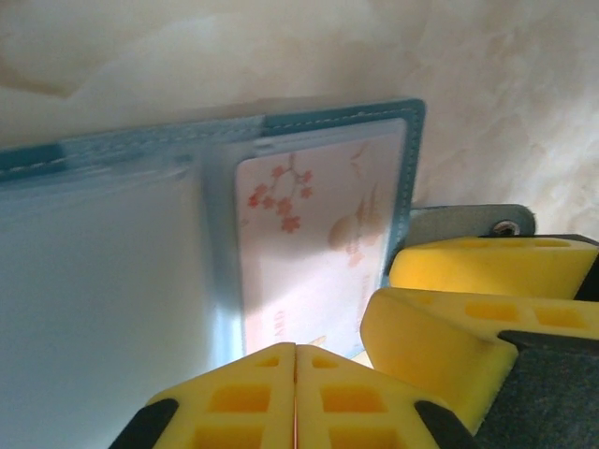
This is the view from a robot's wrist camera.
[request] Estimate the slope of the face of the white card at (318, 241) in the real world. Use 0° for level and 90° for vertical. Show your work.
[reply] Normal (right, down, forward): (0.56, 0.35, -0.75)
Up: (0.56, 0.39, -0.73)
Result: 3 degrees
